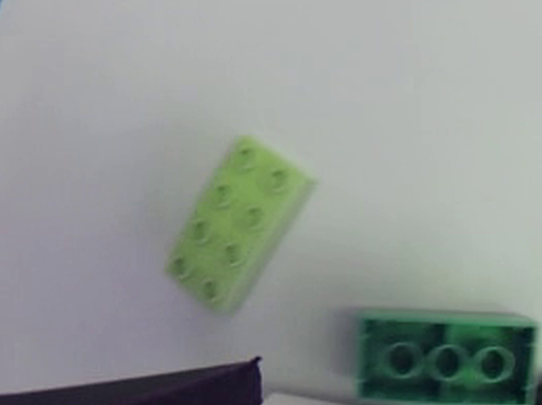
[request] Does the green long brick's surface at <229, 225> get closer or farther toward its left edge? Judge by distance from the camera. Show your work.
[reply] Normal (right, down, forward): (-0.35, -0.11, -0.93)
Result: Farther
